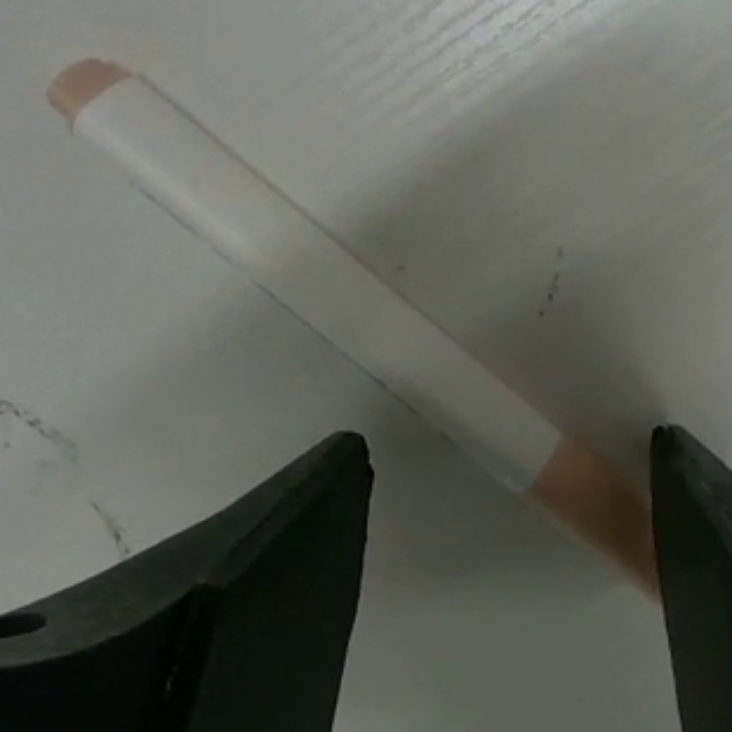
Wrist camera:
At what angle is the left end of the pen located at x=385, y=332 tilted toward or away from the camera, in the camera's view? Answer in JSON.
{"direction": "toward", "degrees": 1}
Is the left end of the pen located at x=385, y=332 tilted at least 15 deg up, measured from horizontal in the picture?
yes
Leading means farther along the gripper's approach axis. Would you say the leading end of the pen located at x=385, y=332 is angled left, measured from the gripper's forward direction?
yes
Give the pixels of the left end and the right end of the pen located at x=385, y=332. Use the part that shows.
x=64, y=70 and x=678, y=570
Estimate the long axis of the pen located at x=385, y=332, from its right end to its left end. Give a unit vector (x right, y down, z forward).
(-0.77, -0.63, -0.02)
